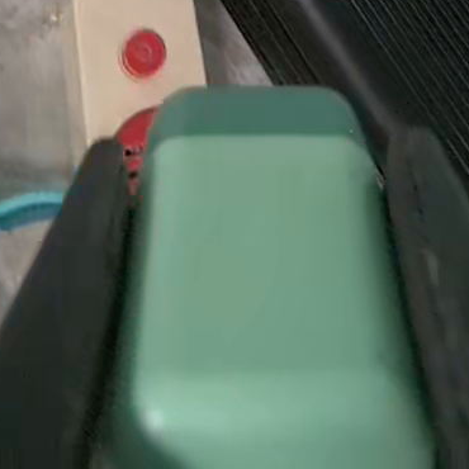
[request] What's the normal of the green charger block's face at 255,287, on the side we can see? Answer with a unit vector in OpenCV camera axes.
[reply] x=0.05, y=-0.71, z=-0.70
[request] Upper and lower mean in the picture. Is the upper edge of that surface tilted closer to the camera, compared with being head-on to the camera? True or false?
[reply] false
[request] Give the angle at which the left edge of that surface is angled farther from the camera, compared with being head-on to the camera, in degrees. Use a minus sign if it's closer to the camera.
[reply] -5
